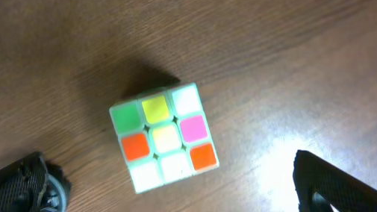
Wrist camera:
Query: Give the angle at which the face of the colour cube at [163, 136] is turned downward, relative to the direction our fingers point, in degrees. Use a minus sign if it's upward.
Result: -24
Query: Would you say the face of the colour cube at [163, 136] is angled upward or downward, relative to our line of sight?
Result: downward
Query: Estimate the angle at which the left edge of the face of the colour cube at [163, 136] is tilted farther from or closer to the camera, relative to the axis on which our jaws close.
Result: closer to the camera by 4°
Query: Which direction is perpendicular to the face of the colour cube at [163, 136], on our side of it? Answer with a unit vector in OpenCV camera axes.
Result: [0.17, 0.12, -0.98]
